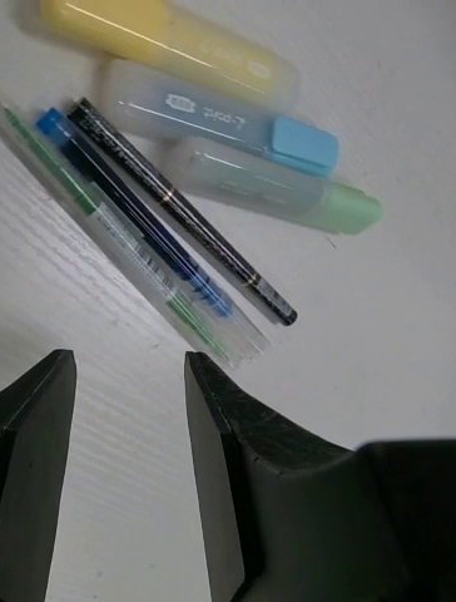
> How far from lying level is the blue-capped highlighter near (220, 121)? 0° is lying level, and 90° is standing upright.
5°
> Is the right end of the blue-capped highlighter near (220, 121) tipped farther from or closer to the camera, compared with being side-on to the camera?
Farther from the camera
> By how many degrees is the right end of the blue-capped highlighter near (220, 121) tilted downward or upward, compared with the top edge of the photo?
16° downward
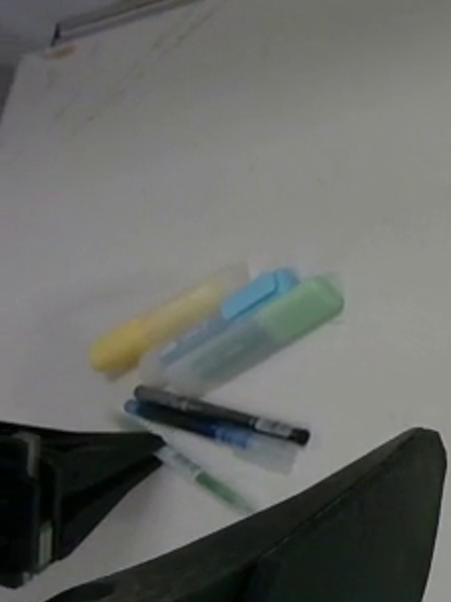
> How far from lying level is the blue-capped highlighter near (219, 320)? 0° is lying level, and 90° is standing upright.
3°
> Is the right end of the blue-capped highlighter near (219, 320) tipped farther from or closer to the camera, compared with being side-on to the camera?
Closer to the camera
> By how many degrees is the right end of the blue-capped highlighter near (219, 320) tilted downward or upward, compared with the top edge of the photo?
35° upward
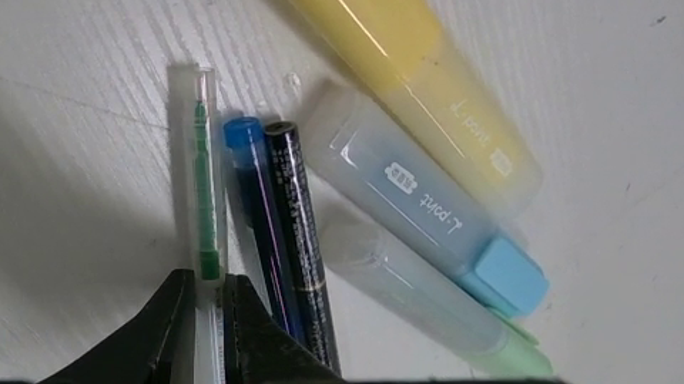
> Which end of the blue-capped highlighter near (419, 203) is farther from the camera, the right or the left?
The right end
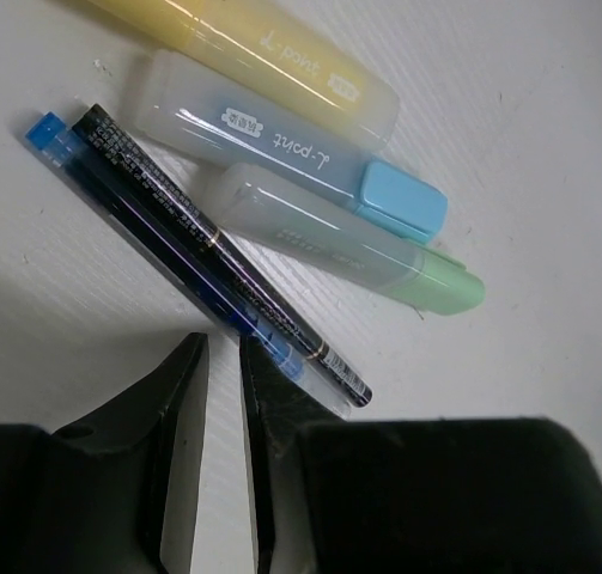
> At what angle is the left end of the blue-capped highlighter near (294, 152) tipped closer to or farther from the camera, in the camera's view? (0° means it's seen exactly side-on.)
30° closer to the camera
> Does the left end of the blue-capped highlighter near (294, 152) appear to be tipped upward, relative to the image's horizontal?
Yes
